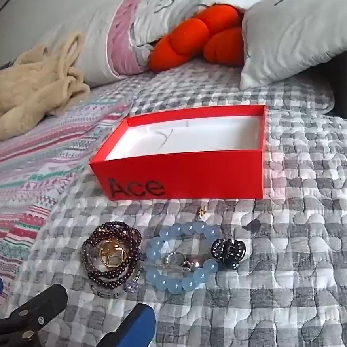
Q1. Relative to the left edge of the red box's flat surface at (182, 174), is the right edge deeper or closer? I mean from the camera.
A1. closer

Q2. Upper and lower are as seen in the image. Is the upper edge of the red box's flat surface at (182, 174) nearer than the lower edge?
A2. yes

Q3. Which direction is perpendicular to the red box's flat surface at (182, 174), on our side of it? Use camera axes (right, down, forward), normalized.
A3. (-0.28, 0.66, -0.69)

